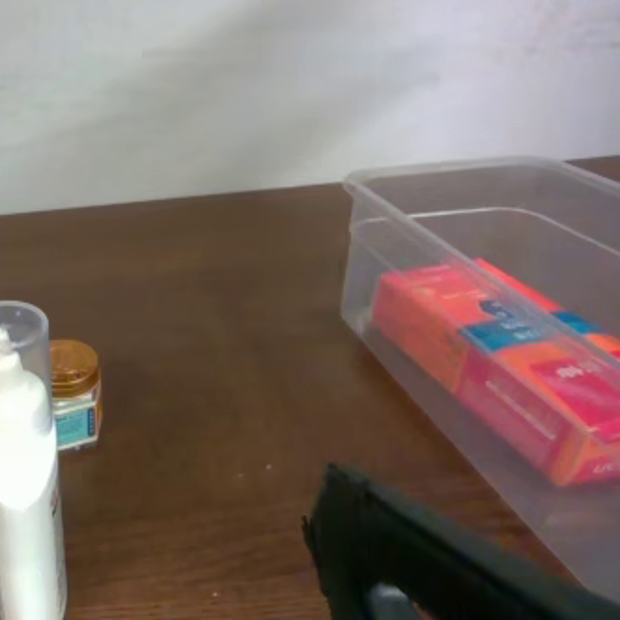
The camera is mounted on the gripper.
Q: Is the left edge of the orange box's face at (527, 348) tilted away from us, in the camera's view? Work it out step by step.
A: Normal (right, down, forward): (-0.92, 0.20, -0.35)
Result: Yep.
